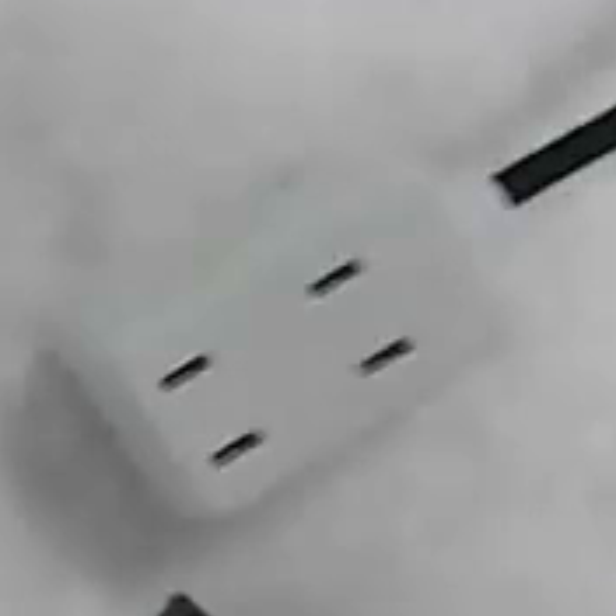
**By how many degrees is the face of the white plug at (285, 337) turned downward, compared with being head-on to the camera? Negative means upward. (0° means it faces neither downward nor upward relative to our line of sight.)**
8

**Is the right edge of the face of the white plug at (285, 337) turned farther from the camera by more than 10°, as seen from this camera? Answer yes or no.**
Yes

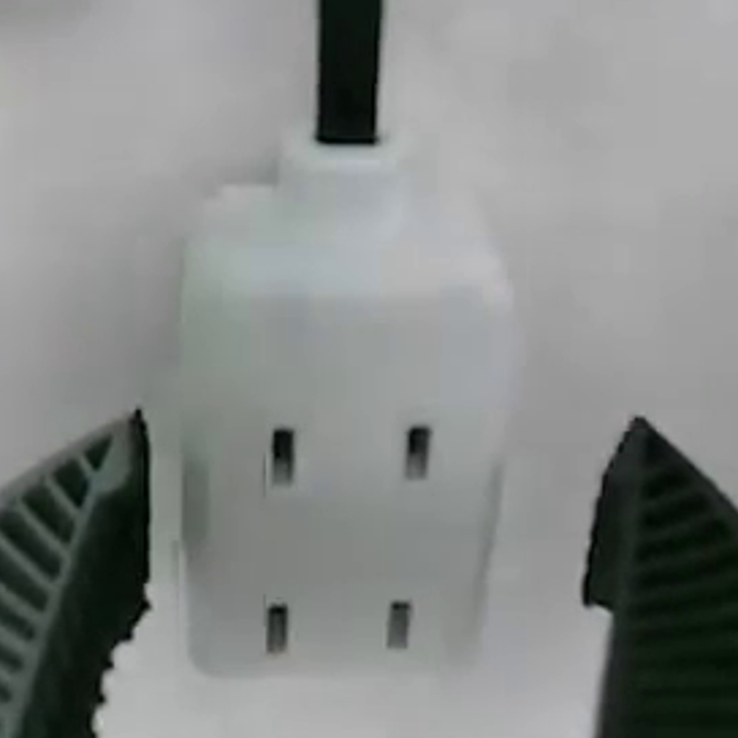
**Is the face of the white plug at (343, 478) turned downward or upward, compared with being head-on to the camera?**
Down

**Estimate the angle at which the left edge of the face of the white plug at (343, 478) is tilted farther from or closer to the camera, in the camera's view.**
6° closer

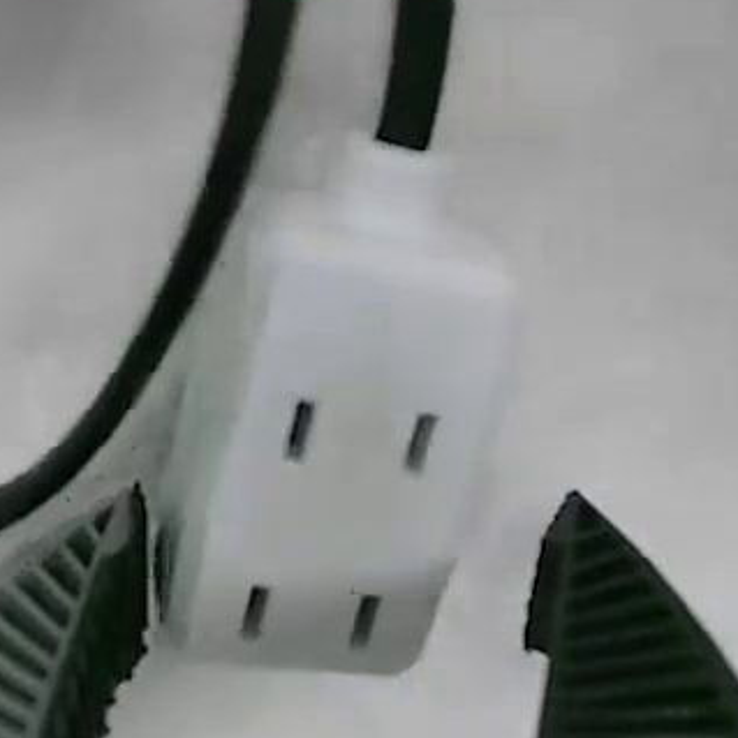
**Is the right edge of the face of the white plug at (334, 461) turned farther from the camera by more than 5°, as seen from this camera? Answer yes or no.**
Yes

